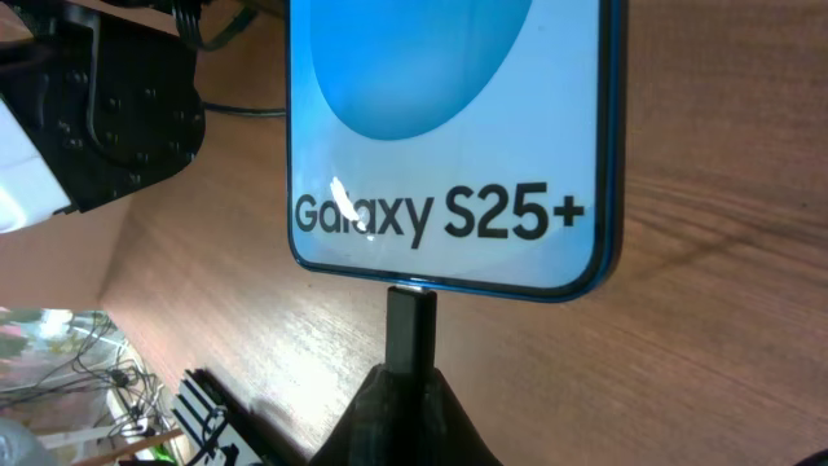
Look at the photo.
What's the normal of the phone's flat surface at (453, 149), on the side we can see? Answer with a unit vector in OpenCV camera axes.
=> [-0.56, 0.01, -0.83]
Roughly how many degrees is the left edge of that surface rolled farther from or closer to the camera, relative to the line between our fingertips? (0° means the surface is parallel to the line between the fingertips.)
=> 34 degrees farther from the camera
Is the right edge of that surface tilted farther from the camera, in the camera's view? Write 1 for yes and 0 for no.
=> 0
